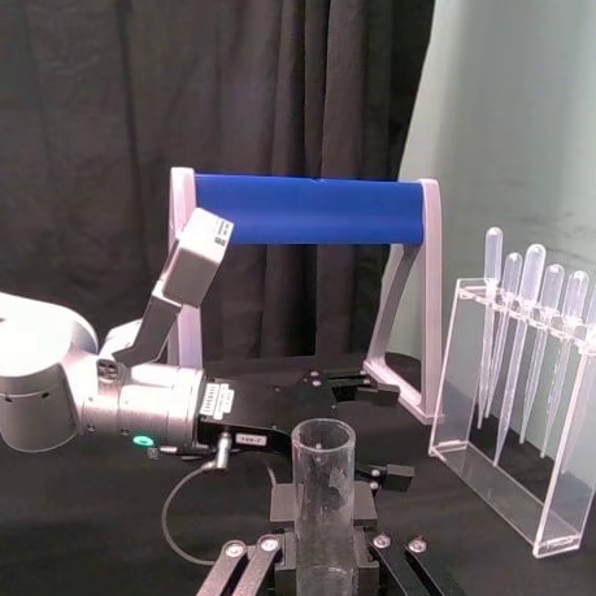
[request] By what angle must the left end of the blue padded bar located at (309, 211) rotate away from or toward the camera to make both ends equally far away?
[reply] Turn it 23 degrees away from the camera
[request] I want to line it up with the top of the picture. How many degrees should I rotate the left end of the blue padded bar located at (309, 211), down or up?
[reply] Turn it 4 degrees down
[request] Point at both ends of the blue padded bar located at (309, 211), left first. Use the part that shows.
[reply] (194, 203) and (425, 219)
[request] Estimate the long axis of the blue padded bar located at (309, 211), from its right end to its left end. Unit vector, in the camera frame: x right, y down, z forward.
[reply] x=-0.93, y=-0.01, z=-0.35
